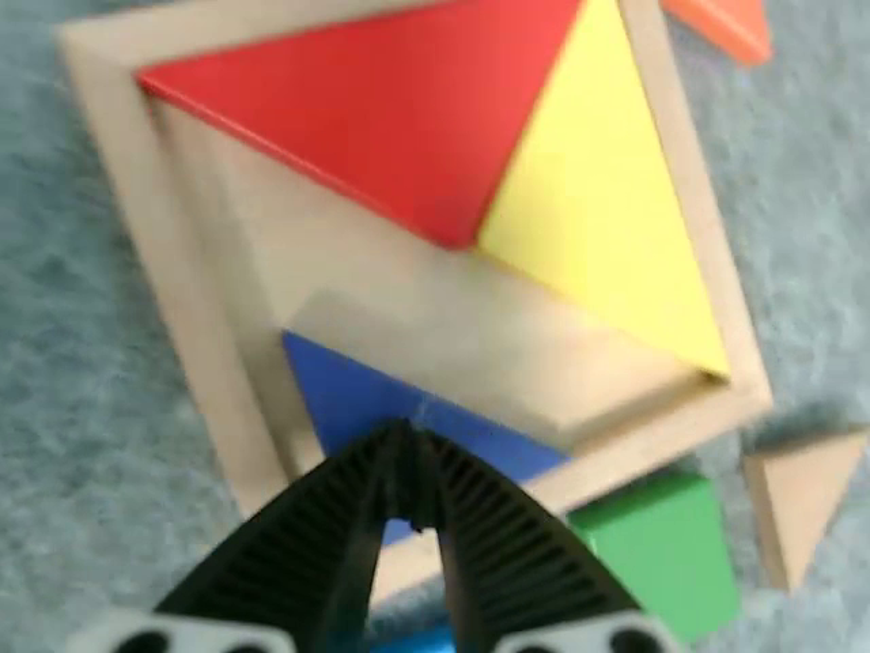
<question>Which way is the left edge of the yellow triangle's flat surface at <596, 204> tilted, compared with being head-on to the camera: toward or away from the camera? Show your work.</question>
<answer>Normal (right, down, forward): [0.23, 0.07, -0.97]
Result: Toward</answer>
